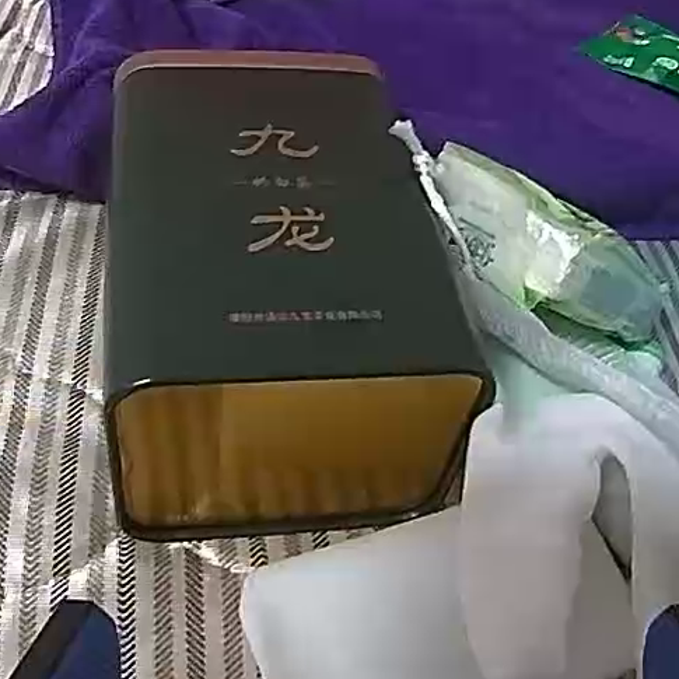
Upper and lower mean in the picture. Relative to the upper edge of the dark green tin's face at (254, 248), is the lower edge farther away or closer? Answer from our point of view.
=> closer
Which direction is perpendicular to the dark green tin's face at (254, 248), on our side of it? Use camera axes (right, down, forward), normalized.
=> (0.14, -0.64, -0.75)
